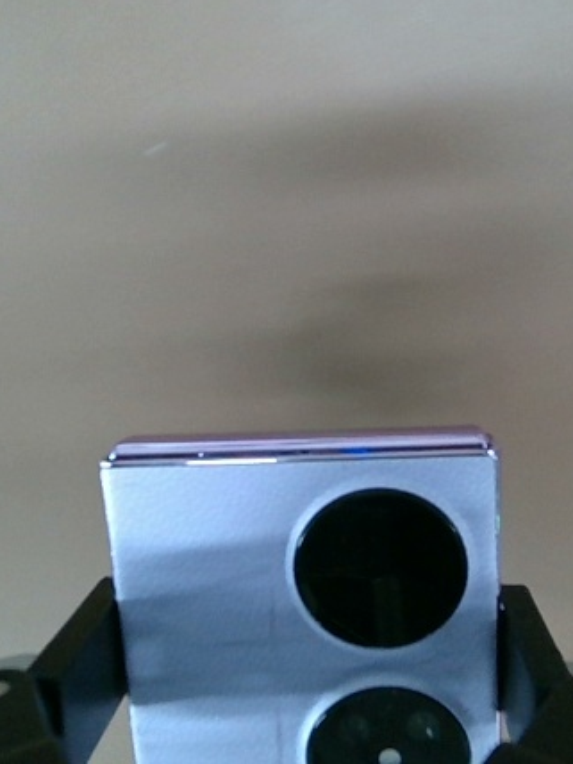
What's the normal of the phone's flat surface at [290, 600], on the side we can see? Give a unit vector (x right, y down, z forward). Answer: x=-0.22, y=0.16, z=-0.96
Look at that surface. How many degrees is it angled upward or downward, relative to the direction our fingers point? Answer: 1 deg down
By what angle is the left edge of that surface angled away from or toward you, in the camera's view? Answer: 14 deg away
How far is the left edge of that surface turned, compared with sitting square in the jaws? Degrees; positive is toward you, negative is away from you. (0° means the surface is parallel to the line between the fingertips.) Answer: -7
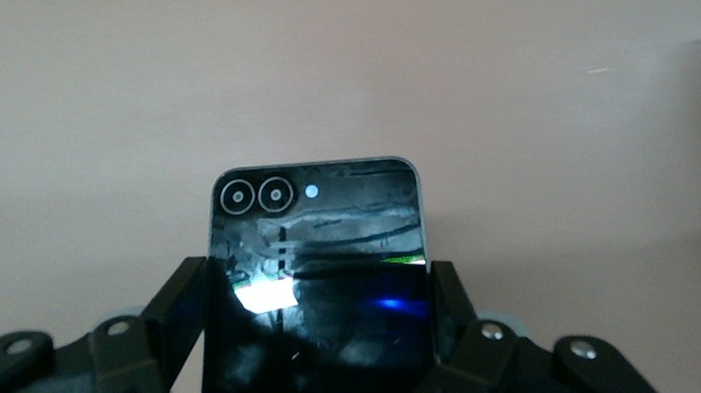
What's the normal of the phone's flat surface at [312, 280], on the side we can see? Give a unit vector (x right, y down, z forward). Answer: x=-0.04, y=-0.14, z=-0.99
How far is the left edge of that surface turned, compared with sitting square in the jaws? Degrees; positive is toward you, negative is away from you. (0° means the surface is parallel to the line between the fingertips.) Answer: -2
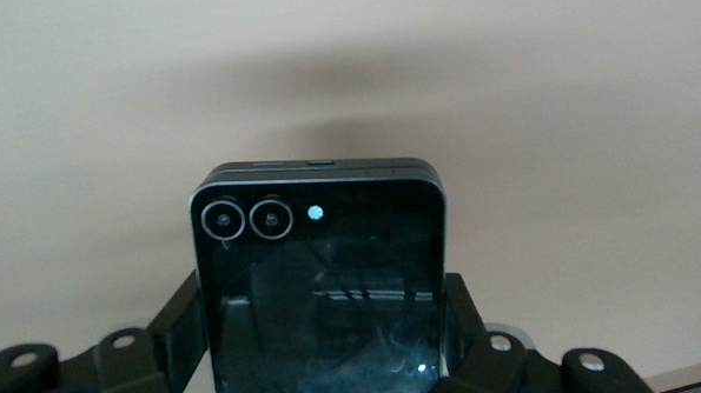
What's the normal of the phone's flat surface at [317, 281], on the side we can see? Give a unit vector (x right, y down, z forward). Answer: x=-0.03, y=0.34, z=-0.94
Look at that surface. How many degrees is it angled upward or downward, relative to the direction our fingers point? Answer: 5 deg down
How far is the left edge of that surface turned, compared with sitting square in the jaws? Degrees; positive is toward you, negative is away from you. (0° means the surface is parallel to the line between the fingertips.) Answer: -1
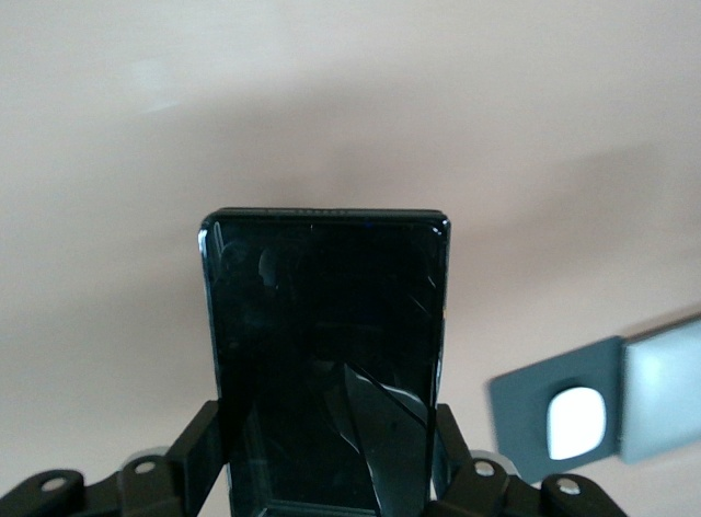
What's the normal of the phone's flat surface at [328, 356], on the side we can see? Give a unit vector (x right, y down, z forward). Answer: x=-0.12, y=0.25, z=-0.96
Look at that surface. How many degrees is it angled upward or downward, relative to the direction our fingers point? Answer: 10 deg down
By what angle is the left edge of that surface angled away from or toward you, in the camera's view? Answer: 11 deg away
